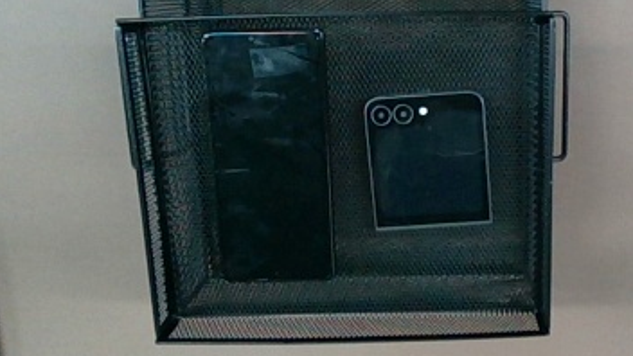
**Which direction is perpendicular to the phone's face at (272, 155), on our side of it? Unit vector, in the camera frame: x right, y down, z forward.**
(-0.19, 0.28, -0.94)

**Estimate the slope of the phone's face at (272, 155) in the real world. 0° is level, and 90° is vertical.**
2°.

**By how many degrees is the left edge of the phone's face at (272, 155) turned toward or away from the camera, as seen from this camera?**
15° away.

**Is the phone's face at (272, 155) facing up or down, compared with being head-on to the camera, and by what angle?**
15° down.

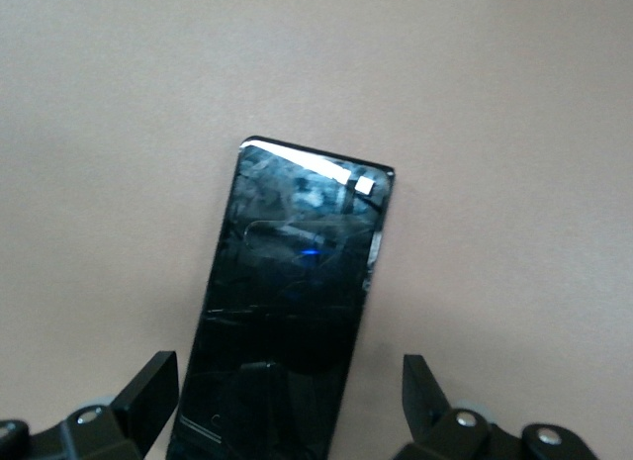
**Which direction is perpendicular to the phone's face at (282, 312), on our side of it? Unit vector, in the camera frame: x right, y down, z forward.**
(-0.01, 0.01, -1.00)

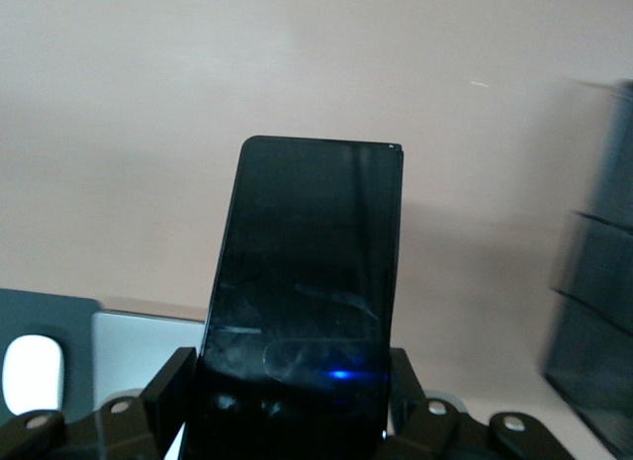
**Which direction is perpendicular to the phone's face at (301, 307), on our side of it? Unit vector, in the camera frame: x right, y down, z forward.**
(-0.08, -0.28, -0.96)

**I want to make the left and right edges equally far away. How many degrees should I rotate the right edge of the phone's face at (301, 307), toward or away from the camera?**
Turn it 7° away from the camera.

